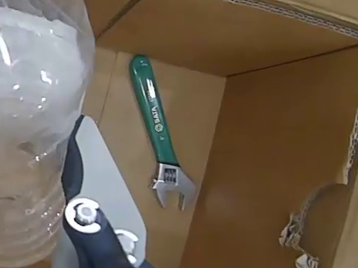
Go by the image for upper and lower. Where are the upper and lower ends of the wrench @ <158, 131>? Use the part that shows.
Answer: <135, 55> and <181, 210>
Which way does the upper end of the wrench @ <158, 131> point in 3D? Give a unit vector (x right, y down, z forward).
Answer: x=-0.24, y=-0.94, z=-0.23
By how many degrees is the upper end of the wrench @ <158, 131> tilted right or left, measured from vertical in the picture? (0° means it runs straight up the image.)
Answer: Left by 16 deg
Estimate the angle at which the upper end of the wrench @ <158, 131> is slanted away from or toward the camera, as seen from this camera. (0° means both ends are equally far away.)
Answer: Toward by 13 deg
